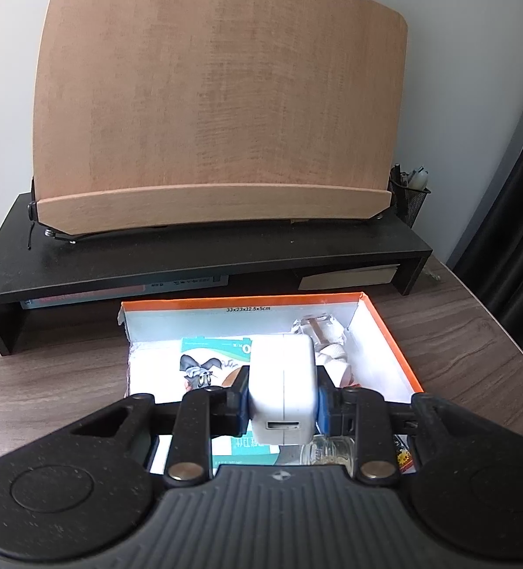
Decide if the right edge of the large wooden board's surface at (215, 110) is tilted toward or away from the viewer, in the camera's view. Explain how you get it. Normal (right, down, forward): [0.36, 0.43, -0.83]
Result: away
